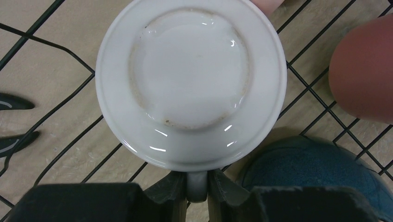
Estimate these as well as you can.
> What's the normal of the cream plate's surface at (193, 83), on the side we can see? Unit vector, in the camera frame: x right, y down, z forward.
x=-0.05, y=0.03, z=-1.00
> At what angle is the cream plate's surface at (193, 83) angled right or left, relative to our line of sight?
Left by 4°.
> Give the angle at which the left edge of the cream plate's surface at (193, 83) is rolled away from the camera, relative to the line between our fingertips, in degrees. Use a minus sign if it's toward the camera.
2
